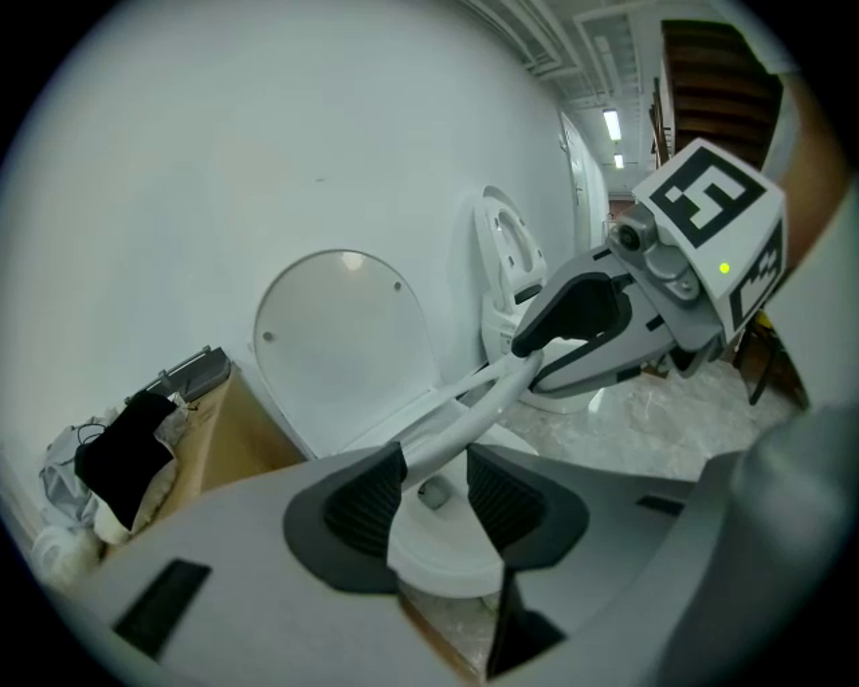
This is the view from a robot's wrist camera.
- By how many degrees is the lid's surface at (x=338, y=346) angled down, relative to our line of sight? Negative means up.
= 10
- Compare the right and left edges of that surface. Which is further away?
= right
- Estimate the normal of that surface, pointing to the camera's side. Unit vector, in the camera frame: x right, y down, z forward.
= x=0.63, y=0.15, z=-0.76
